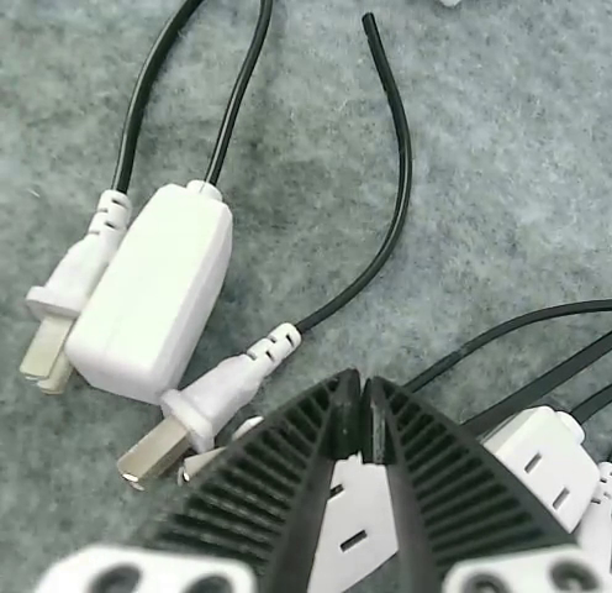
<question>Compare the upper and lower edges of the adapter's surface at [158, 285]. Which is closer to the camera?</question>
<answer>Lower.</answer>
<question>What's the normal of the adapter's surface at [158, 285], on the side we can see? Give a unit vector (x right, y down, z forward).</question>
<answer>[0.05, -0.33, -0.94]</answer>
